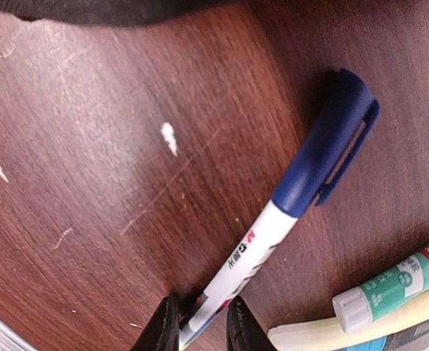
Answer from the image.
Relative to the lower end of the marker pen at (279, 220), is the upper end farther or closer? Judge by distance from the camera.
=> Closer
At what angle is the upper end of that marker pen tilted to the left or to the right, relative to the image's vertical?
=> Right by 37°
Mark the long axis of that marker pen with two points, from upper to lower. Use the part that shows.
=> (367, 81) and (170, 341)
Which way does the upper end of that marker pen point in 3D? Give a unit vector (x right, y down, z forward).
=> x=0.48, y=-0.81, z=-0.33
